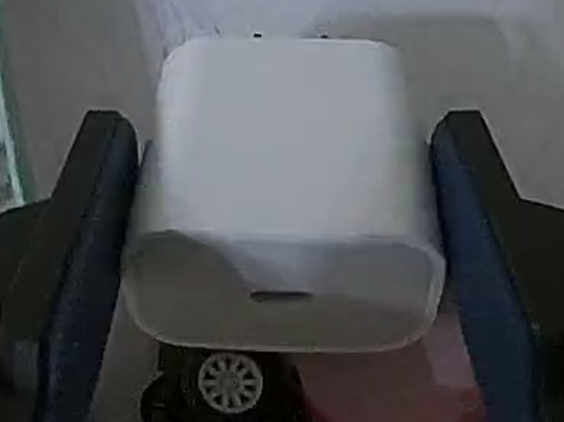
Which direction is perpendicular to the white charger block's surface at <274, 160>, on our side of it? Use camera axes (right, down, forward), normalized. (0.09, -0.54, -0.83)
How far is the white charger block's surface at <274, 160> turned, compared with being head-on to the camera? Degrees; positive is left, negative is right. -6
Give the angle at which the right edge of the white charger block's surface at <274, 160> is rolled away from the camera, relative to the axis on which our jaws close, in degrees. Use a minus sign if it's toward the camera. 4
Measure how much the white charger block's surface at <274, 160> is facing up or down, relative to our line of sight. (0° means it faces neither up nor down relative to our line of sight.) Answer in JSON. {"direction": "up", "degrees": 36}
